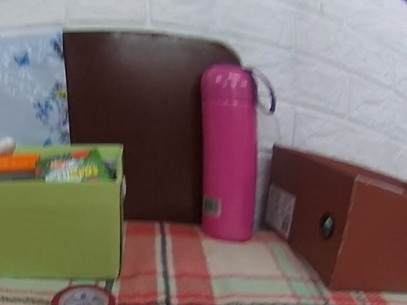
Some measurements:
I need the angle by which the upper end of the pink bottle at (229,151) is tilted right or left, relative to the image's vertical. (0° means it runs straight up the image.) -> 1° left
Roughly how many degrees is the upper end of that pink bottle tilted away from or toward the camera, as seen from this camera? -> 3° toward the camera
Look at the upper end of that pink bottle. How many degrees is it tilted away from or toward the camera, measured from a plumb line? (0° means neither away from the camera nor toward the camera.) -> 7° away from the camera
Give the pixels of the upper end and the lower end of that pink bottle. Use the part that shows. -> (224,63) and (226,239)
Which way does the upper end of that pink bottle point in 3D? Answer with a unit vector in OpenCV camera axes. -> (0.01, -1.00, -0.05)
